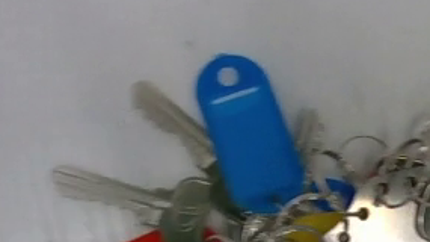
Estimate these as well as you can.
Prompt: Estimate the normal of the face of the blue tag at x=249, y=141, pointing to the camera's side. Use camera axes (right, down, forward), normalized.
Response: x=-0.12, y=-0.27, z=-0.96

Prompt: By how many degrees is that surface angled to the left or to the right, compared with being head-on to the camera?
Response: to the left by 4 deg

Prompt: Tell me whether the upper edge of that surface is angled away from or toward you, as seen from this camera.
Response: away from me

